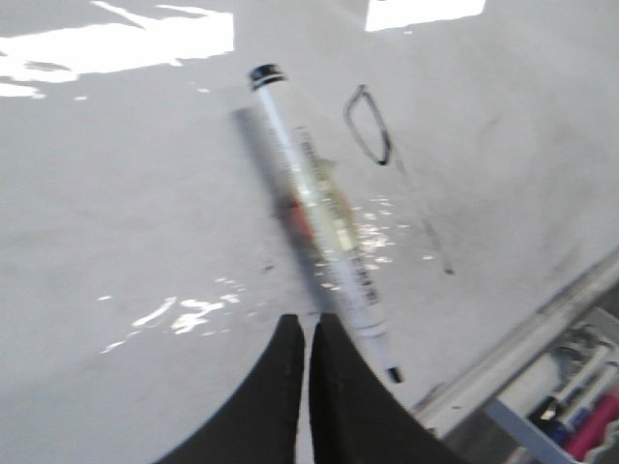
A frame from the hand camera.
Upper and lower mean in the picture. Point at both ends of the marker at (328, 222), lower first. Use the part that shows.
(396, 383) and (262, 65)
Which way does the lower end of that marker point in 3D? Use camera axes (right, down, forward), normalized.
[0.39, 0.92, 0.06]
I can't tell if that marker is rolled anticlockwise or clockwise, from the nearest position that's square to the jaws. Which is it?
anticlockwise
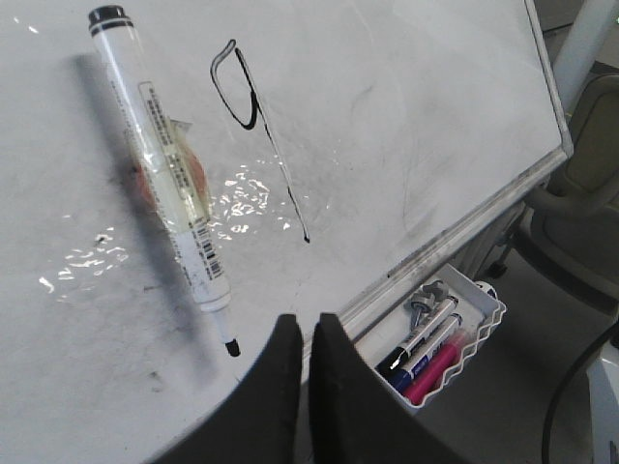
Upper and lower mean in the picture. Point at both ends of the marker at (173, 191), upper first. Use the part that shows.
(103, 6) and (235, 356)
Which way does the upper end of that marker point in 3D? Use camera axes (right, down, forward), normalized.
[-0.31, -0.93, -0.19]
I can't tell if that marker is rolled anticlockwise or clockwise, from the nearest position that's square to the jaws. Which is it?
anticlockwise
